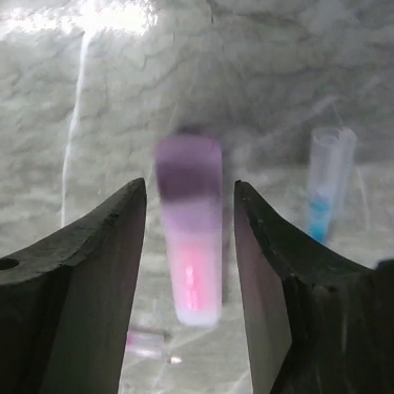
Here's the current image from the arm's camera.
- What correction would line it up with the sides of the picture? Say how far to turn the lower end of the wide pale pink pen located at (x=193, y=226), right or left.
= turn it left by 4 deg
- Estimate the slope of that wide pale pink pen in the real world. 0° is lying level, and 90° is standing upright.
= 2 deg
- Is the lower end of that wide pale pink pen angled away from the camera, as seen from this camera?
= yep
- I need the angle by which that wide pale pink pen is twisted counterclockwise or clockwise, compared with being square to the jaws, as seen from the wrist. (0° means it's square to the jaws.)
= counterclockwise by 2 deg
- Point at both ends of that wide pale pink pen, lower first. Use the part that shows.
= (x=201, y=326) and (x=186, y=134)
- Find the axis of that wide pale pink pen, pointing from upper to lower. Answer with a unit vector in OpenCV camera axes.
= (0.04, 0.69, 0.72)
